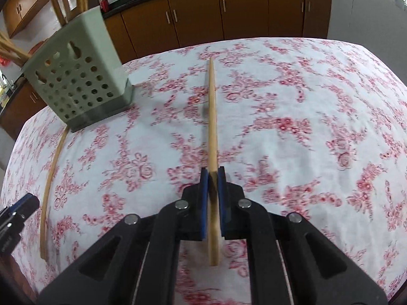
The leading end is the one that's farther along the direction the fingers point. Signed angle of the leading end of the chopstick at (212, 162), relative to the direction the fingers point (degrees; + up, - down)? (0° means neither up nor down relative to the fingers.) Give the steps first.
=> Ends: upper (211, 57); lower (214, 265)
Axis, lower to upper (right, down, forward): x=0.02, y=-0.86, z=0.51
Fingers: x=0.05, y=-0.37, z=0.93
Result: 38
